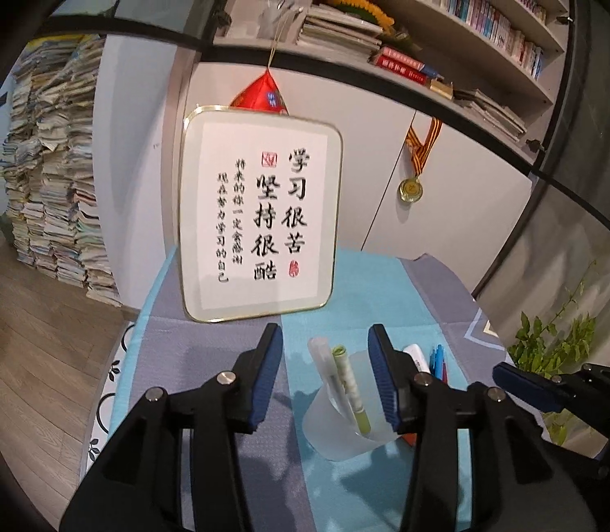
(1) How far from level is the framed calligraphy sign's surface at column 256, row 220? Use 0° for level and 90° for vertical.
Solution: 64°
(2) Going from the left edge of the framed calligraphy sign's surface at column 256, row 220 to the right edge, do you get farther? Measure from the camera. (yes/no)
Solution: yes
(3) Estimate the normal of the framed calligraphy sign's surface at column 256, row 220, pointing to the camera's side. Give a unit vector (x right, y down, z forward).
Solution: (0.41, 0.24, -0.88)
